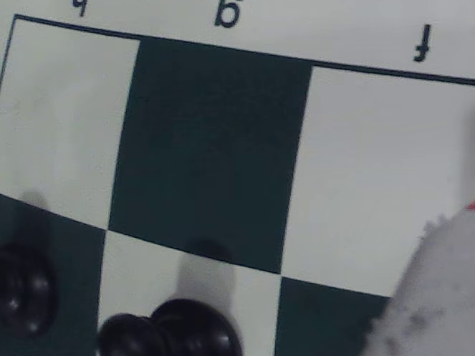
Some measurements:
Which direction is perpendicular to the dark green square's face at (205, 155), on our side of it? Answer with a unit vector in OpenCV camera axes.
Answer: x=-0.38, y=-0.16, z=-0.91
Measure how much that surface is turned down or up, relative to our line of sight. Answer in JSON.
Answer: {"direction": "up", "degrees": 12}
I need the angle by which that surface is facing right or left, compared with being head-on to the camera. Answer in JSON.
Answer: {"direction": "left", "degrees": 25}
